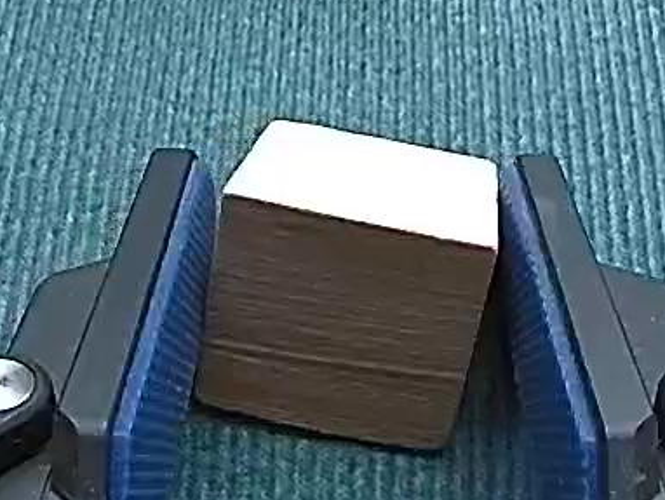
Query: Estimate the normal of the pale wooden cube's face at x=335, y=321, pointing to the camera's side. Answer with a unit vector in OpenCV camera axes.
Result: [-0.16, 0.46, -0.87]
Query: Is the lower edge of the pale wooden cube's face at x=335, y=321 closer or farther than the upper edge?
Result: farther
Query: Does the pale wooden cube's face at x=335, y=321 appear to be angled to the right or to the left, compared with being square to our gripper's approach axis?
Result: left
